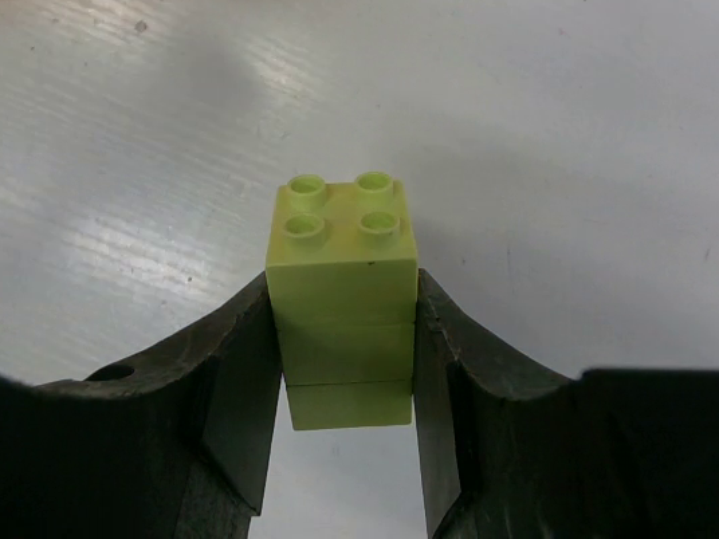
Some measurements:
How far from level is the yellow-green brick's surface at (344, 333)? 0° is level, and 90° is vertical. 28°
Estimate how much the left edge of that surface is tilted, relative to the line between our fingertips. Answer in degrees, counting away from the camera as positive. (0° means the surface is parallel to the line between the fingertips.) -3
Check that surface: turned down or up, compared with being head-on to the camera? down
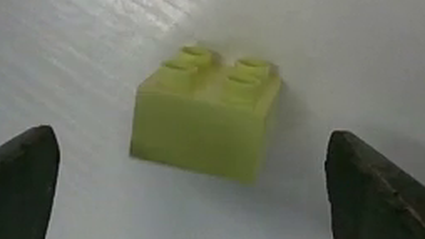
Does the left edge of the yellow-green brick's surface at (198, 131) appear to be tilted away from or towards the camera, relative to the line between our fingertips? away
